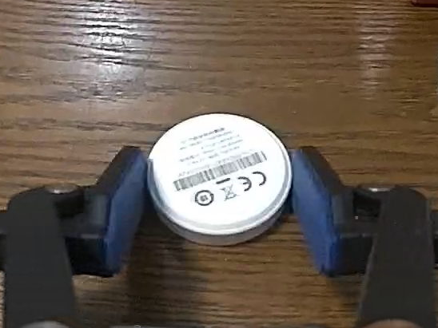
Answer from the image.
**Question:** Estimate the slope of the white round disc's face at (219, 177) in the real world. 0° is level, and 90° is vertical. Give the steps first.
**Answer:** Normal (right, down, forward): x=-0.03, y=-0.55, z=-0.83
Up: x=-0.01, y=-0.56, z=-0.83
Result: 1°

